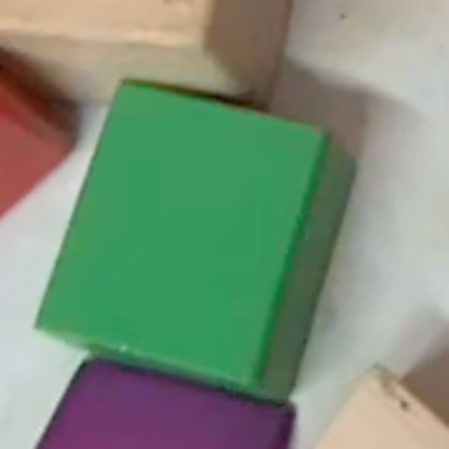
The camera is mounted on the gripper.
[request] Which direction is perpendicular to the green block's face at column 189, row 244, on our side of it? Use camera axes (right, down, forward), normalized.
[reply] [-0.28, -0.24, -0.93]
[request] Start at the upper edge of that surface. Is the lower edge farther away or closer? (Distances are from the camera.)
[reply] Closer
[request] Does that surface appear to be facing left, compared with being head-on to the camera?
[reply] Yes
